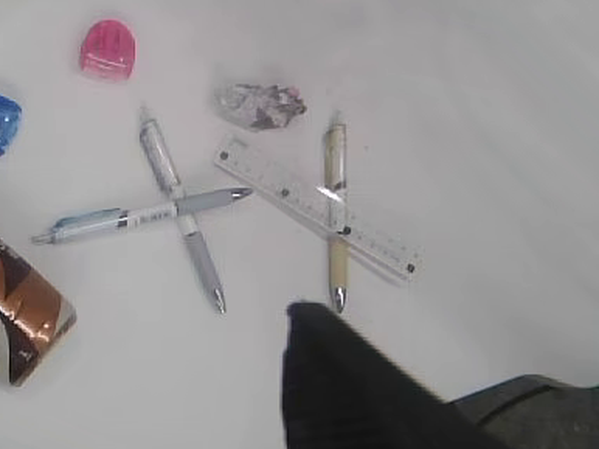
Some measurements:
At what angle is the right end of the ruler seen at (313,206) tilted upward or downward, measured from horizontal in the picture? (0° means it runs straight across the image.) down by 32°
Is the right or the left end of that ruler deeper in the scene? right
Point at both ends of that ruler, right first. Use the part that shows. (416,272) and (219,146)
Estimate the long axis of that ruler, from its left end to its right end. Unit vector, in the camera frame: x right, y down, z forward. (0.81, 0.52, 0.28)
